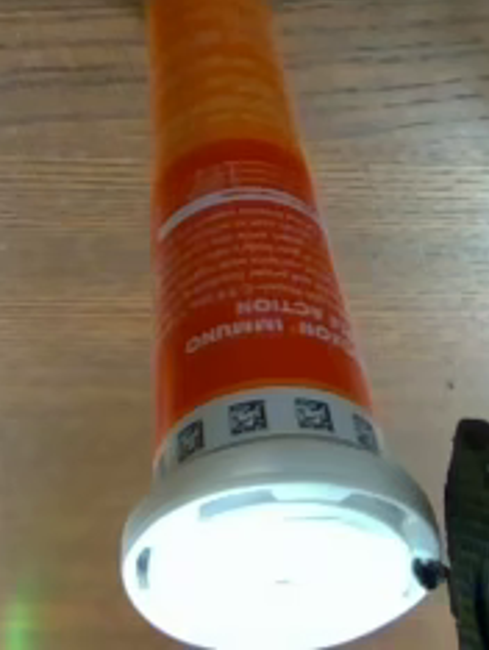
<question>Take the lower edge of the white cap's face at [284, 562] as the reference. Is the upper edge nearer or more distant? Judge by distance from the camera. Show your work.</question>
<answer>Normal (right, down, forward): x=0.06, y=0.65, z=-0.75
Result: Nearer</answer>
